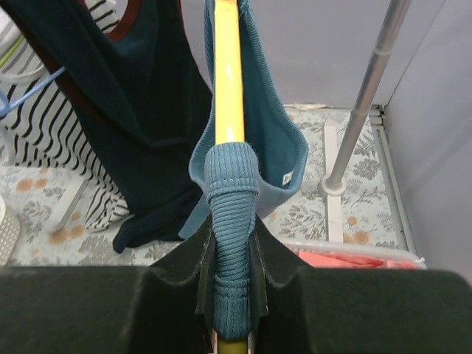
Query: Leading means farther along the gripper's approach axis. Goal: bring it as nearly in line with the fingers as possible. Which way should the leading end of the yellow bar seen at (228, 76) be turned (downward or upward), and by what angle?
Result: Turn it downward by 23°.
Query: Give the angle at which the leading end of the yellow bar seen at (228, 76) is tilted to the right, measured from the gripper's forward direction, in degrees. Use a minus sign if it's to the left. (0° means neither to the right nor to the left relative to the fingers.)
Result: -3
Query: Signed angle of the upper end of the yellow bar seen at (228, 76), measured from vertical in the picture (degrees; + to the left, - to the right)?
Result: 2
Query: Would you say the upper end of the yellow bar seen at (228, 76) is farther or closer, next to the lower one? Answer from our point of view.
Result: Farther.
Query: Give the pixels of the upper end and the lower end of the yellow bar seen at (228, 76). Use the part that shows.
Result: (225, 0) and (231, 143)
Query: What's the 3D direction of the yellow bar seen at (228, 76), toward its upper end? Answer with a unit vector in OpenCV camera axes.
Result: x=-0.04, y=-0.95, z=0.31
